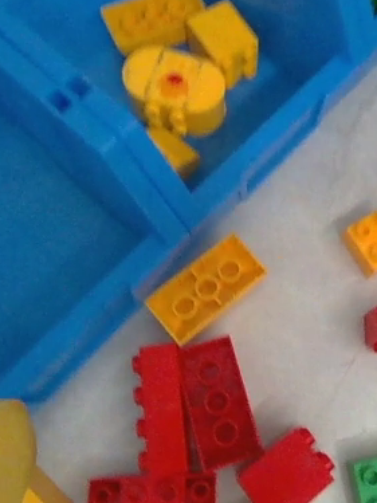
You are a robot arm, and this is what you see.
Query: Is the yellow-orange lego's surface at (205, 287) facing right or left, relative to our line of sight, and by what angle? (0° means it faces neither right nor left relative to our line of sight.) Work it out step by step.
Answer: Normal (right, down, forward): x=-0.05, y=-0.23, z=-0.97
Result: left by 1 degree
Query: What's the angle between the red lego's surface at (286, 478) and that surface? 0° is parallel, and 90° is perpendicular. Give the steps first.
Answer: Normal (right, down, forward): x=-0.08, y=-0.28, z=-0.96
Other normal: x=-0.05, y=-0.23, z=-0.97
Result: 3 degrees
